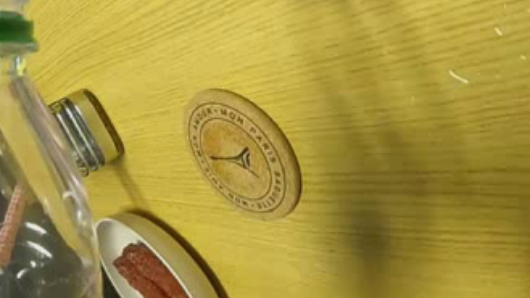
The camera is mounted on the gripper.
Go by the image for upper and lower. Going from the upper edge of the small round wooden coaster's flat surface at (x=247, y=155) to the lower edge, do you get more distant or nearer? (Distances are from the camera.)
More distant
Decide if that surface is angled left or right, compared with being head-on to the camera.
Left
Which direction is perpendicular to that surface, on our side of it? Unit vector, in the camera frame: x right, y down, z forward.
[-0.67, 0.47, -0.58]
